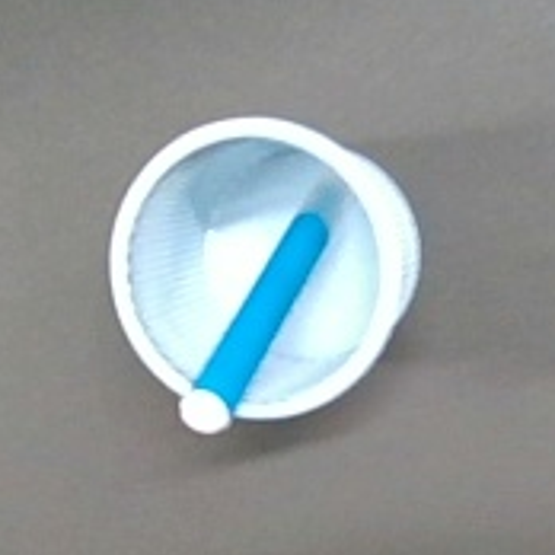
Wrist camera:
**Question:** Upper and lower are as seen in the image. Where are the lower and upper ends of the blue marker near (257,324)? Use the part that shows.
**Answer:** (195,430) and (321,216)

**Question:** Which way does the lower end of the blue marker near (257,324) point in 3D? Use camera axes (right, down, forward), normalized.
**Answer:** (-0.37, 0.61, -0.70)

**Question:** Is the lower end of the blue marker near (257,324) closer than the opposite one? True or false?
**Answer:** True

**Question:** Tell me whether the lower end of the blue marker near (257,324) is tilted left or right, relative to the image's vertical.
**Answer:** Left

